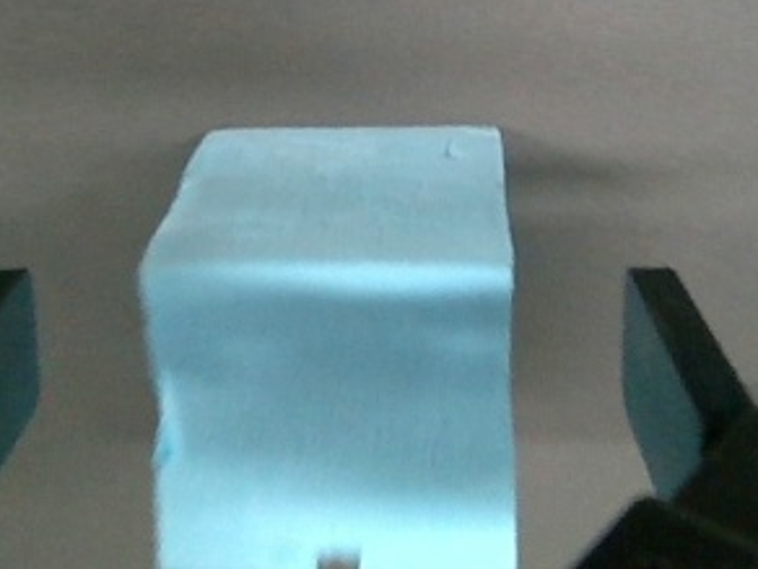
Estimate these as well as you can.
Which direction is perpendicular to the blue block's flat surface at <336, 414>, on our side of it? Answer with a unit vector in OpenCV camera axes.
(-0.01, 0.45, -0.89)
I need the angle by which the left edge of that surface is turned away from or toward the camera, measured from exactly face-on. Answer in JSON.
{"direction": "away", "degrees": 3}
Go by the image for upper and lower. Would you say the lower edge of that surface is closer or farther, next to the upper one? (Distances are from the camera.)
Farther
